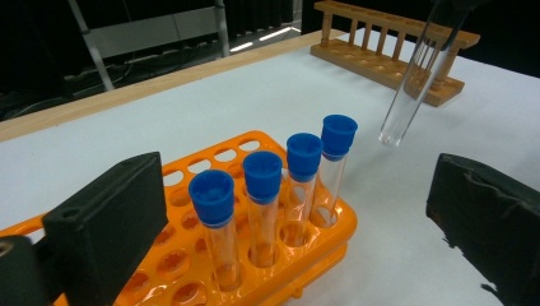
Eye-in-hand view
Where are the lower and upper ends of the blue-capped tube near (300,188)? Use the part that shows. (294,246) and (306,133)
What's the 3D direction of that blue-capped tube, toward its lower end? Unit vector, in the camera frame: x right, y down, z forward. (0.01, 0.72, 0.69)
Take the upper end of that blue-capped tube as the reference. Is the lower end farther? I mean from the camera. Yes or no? Yes.
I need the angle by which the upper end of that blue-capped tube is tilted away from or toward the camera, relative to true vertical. 3° toward.
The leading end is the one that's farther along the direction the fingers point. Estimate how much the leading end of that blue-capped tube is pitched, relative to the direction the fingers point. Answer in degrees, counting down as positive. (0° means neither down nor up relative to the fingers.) 64
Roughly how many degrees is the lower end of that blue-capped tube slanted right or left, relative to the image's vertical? 6° left.
